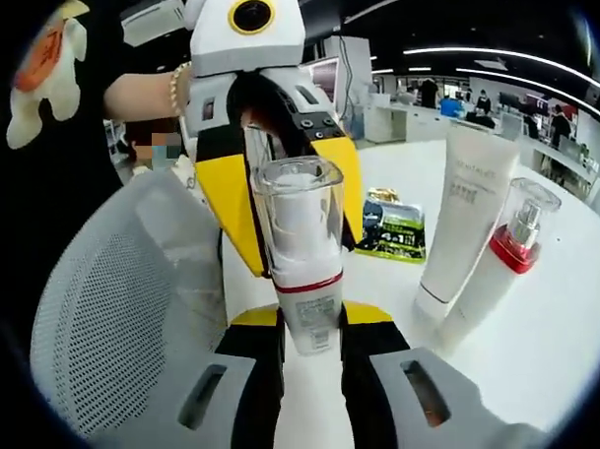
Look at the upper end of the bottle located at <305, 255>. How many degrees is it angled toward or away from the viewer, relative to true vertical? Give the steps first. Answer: Ends: upper <297, 157>; lower <314, 353>
Axis, lower to upper (right, down, forward): [-0.08, -0.88, -0.46]
Up: [-0.14, -0.82, -0.55]
Result: Away from the viewer by 6 deg.
